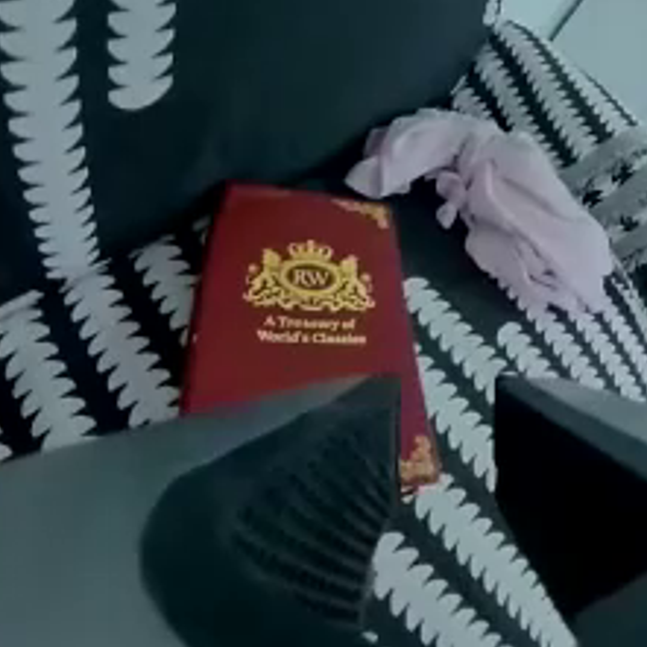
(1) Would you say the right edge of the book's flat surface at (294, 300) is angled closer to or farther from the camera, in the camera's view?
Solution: farther
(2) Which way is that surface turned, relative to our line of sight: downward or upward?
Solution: up
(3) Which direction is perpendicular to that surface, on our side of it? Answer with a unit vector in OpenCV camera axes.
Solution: [0.21, -0.47, -0.86]
